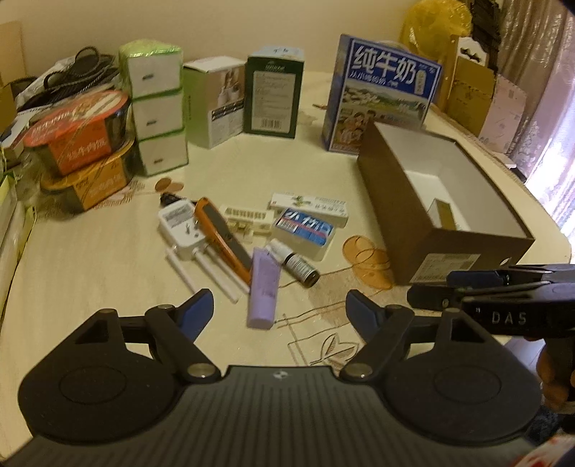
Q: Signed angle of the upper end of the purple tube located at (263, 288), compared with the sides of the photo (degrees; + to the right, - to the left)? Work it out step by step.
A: Ends: upper (266, 248); lower (261, 329)
Result: 4
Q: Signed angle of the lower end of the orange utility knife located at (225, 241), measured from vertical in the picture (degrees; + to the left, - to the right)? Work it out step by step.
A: Ends: lower (253, 282); upper (198, 200)
Result: -34
